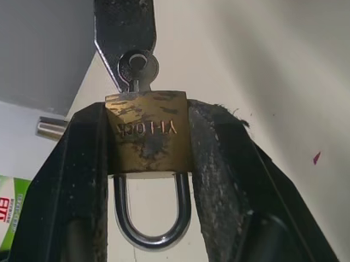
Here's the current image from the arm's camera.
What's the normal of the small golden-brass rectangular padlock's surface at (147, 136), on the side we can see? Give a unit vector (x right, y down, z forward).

x=0.03, y=-0.21, z=-0.98

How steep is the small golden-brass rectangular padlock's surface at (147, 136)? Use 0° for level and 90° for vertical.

62 degrees

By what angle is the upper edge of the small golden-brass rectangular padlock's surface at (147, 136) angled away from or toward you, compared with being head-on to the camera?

away by 11 degrees

